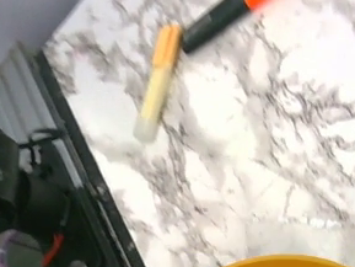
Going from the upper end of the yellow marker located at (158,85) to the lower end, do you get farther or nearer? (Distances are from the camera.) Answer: Nearer
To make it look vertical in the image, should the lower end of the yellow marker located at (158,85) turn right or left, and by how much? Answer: Turn it 14° right
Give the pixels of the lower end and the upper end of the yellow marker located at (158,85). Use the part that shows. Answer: (143,142) and (174,23)
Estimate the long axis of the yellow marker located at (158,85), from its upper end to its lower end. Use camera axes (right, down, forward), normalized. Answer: [-0.25, 0.94, -0.23]
